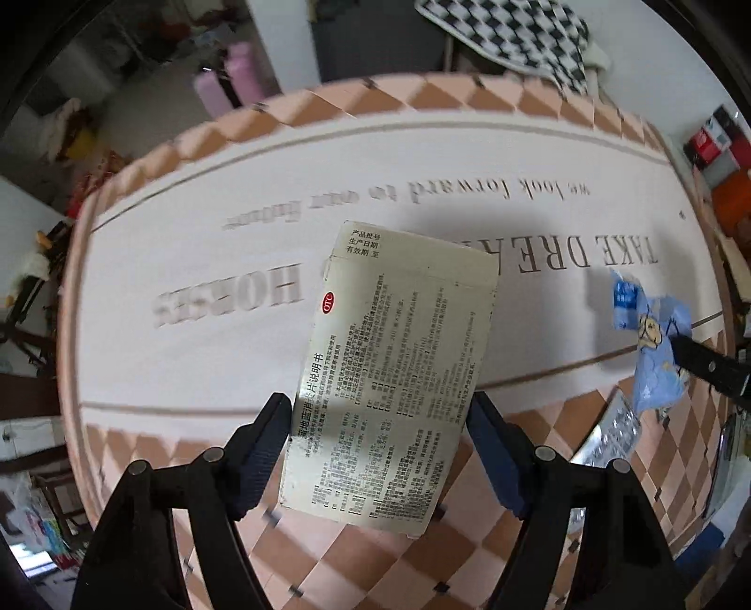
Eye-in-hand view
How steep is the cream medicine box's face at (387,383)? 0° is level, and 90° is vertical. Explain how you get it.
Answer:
Normal (right, down, forward): (-0.03, -0.12, -0.99)
Up: (-0.06, -0.22, -0.97)
Result: 6 degrees.
